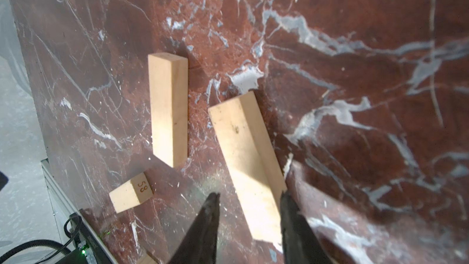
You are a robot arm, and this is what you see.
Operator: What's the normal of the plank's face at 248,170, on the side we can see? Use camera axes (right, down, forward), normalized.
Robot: [-0.56, 0.35, -0.75]
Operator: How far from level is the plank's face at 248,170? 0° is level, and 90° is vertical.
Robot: 3°
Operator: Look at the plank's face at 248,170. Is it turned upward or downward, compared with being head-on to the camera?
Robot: down
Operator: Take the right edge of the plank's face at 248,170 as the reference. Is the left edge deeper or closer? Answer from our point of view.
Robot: deeper
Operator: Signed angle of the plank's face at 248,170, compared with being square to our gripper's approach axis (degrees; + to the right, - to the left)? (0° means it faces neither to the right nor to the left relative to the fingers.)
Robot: -32
